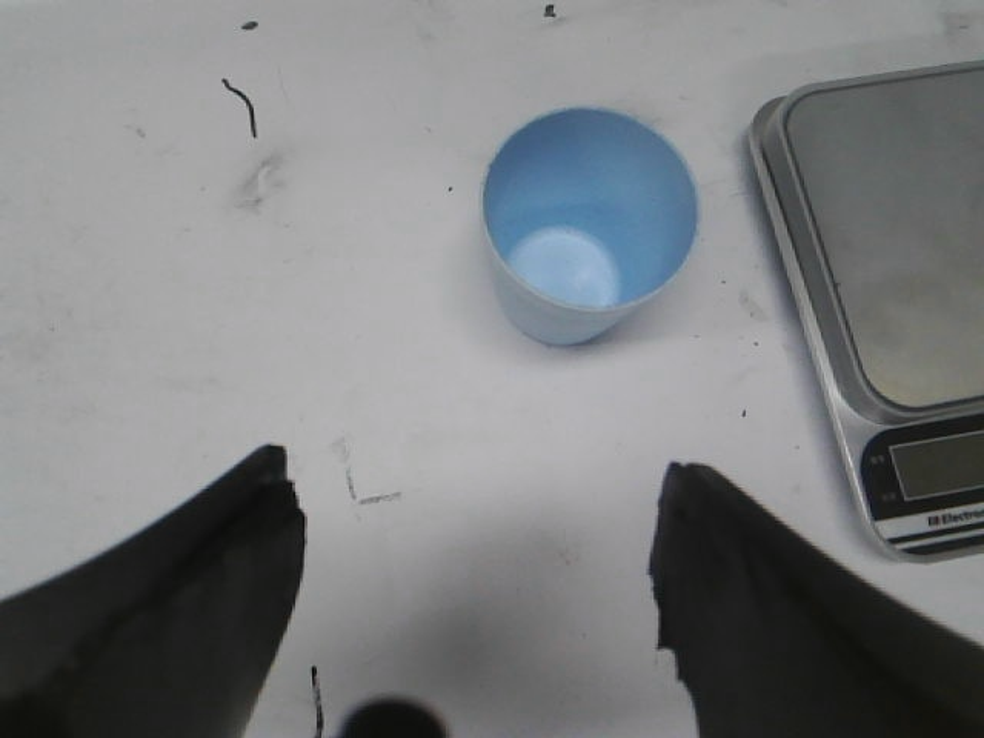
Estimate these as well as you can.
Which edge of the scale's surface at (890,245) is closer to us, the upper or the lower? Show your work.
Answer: Normal (right, down, forward): [0.00, -0.22, -0.97]
Result: lower
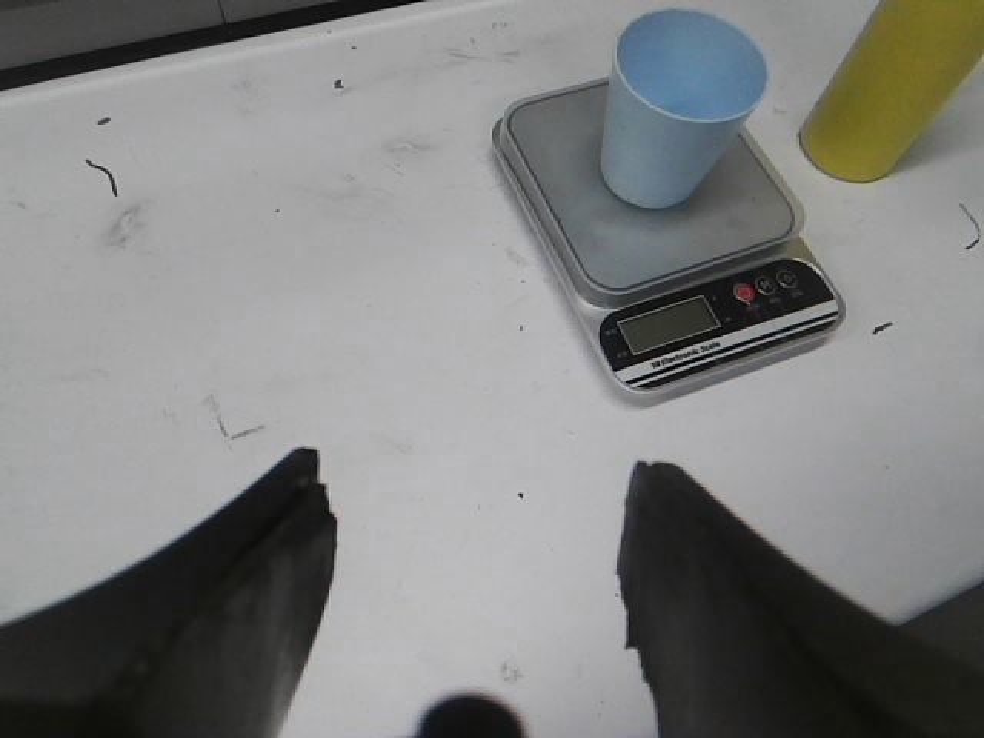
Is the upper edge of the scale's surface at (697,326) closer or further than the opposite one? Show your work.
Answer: Normal (right, down, forward): [0.12, -0.34, -0.93]
Result: further
